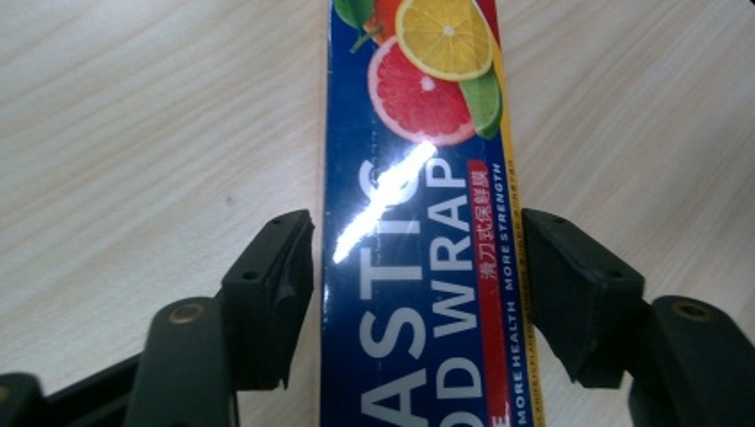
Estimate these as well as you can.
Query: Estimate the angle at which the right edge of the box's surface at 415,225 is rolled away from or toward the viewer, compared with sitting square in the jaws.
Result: Away by 8°.
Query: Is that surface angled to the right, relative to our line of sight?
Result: Yes.
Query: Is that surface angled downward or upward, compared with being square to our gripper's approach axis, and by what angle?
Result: Up by 33°.
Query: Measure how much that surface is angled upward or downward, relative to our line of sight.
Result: Up by 14°.
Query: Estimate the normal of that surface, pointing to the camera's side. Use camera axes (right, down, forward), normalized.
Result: (0.13, -0.27, -0.95)
